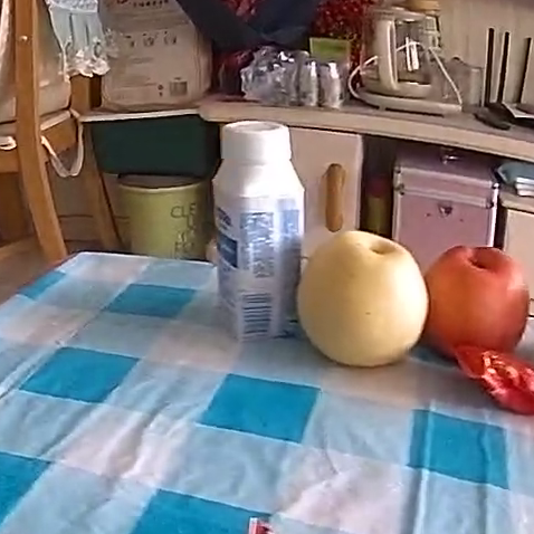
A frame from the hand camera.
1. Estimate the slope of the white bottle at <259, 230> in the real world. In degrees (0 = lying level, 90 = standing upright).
86°.
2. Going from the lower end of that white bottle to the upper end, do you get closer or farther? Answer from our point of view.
Closer.
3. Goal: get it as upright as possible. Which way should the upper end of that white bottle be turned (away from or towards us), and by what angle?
Turn it towards us by 4°.
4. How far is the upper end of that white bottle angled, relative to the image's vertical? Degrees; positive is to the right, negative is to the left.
-2
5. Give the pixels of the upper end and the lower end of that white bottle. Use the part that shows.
<253, 121> and <260, 340>
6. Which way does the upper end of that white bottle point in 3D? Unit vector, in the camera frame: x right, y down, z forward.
x=0.01, y=-0.96, z=-0.29
